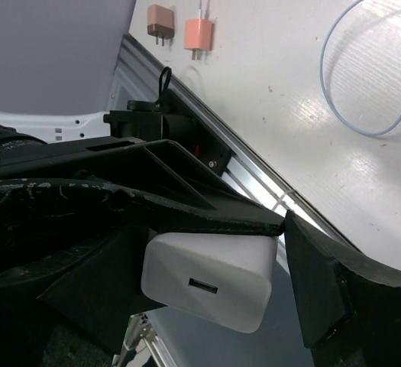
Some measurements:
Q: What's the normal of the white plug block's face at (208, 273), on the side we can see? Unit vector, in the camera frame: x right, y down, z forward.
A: [-0.30, 0.29, -0.91]
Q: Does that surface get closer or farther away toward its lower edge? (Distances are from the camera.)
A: Farther away
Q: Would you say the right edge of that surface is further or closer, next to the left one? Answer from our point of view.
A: Closer
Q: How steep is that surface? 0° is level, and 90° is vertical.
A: 31 degrees
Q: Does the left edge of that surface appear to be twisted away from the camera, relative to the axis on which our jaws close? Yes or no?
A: Yes
